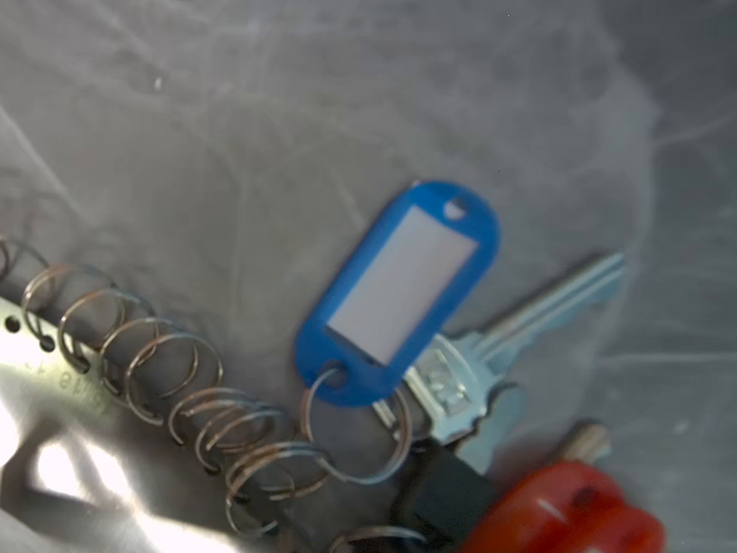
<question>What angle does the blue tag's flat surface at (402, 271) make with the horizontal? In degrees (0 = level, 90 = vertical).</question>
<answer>1 degree</answer>
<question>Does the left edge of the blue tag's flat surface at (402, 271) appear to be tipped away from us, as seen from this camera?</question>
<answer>No</answer>
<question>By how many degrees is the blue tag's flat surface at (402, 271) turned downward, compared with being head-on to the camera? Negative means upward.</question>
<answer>5</answer>
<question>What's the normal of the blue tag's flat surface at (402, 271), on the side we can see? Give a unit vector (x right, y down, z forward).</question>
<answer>x=0.32, y=0.10, z=-0.94</answer>
